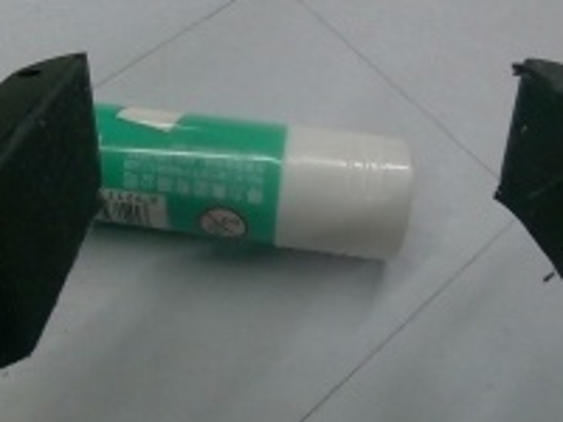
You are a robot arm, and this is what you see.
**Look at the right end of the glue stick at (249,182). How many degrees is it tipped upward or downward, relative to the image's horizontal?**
down by 7 deg

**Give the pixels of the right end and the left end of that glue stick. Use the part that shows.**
(410,203) and (87,161)

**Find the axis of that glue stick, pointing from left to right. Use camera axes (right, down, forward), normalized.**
x=0.99, y=0.13, z=0.04

